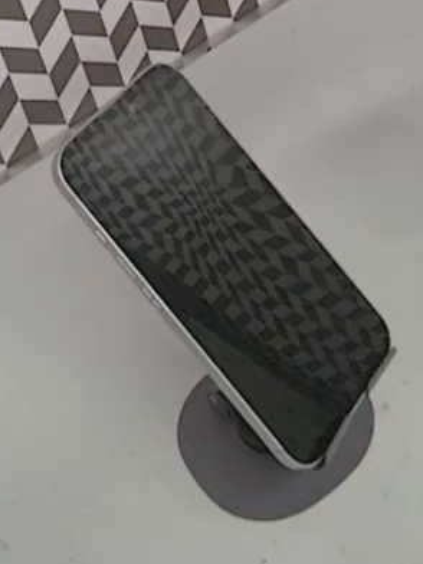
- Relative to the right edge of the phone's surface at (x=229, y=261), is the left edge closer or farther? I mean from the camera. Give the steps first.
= Normal (right, down, forward): (0.43, -0.16, -0.89)
Result: closer
